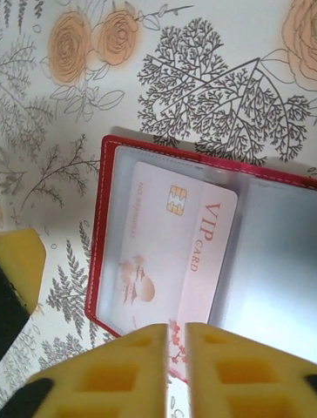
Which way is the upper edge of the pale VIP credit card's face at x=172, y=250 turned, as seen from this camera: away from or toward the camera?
toward
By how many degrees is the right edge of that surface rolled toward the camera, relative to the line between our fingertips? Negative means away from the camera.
38
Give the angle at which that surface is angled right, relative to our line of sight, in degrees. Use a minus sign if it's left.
-38
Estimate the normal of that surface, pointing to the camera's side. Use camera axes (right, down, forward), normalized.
x=-0.64, y=0.09, z=-0.76
